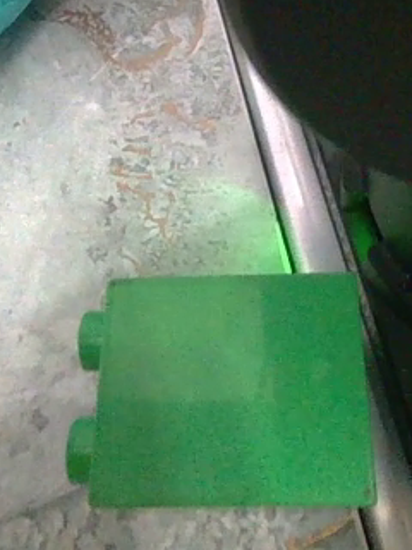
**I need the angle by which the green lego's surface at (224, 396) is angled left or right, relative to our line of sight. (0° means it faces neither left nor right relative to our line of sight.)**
Left by 3 deg.

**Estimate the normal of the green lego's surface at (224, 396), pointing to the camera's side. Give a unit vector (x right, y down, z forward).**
[-0.08, -0.29, -0.95]

